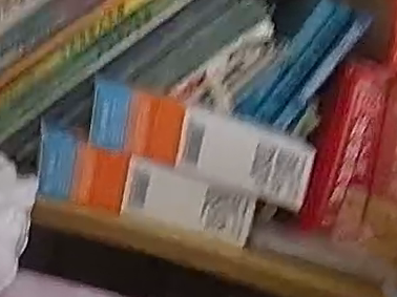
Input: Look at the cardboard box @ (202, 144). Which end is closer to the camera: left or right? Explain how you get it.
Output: Ends: right (309, 185); left (92, 111)
Axis, left to right (right, down, forward): [0.95, 0.25, 0.16]
Result: left
